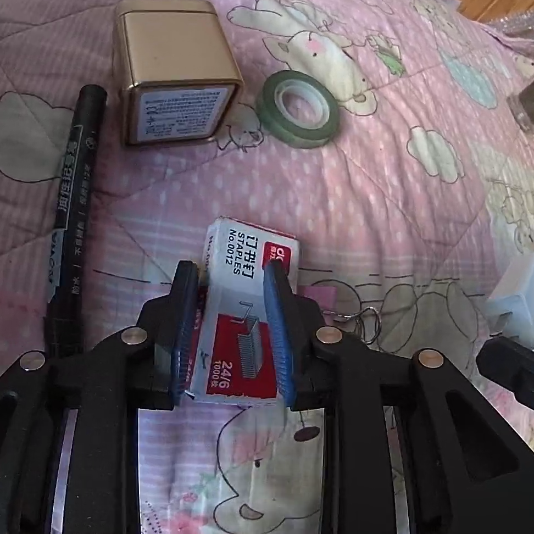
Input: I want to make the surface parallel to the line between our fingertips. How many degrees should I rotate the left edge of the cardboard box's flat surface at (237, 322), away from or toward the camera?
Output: turn it 15° away from the camera
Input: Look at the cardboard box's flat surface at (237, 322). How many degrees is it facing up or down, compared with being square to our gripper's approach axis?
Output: 40° up
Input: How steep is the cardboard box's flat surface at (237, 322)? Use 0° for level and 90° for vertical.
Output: 1°
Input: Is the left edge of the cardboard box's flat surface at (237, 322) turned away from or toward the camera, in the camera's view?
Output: toward the camera
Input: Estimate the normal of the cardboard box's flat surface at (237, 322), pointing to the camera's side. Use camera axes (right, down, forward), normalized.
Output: x=0.37, y=-0.16, z=-0.91
